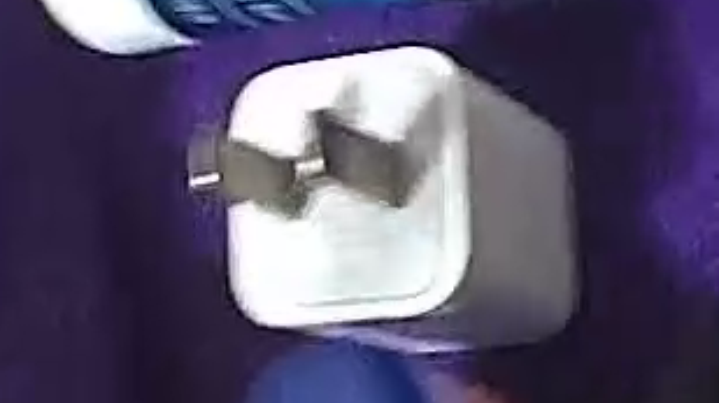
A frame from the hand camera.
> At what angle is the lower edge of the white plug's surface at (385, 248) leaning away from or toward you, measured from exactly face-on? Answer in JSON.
{"direction": "toward", "degrees": 10}
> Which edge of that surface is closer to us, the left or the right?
right
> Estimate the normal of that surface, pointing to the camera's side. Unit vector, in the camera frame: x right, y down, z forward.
(-0.49, -0.19, -0.85)
